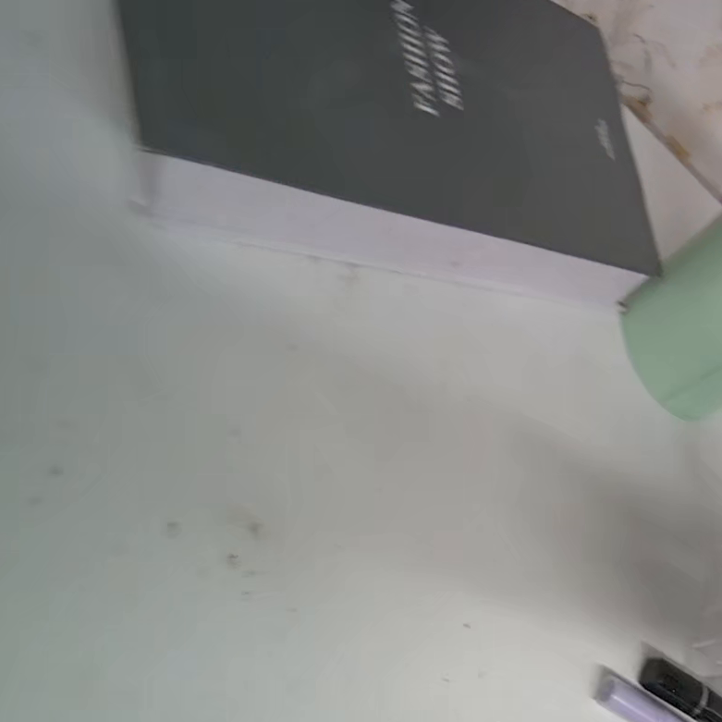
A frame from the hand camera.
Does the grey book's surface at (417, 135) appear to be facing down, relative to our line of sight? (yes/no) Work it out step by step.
Normal (right, down, forward): x=0.34, y=-0.43, z=-0.83
Result: No
